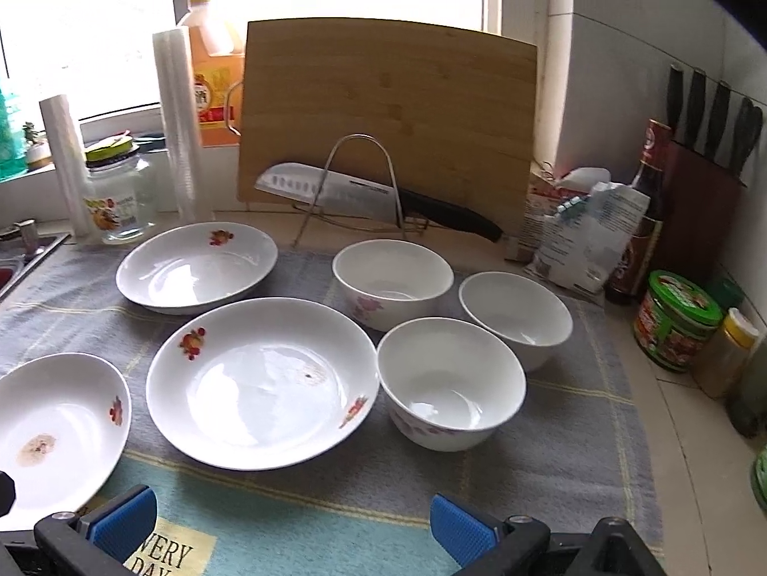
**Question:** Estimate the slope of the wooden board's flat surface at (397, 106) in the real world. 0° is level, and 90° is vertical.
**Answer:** 71°

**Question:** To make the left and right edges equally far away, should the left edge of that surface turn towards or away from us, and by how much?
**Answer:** turn it towards us by 1°

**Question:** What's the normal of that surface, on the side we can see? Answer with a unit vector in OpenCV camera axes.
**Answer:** [-0.06, 0.24, -0.97]

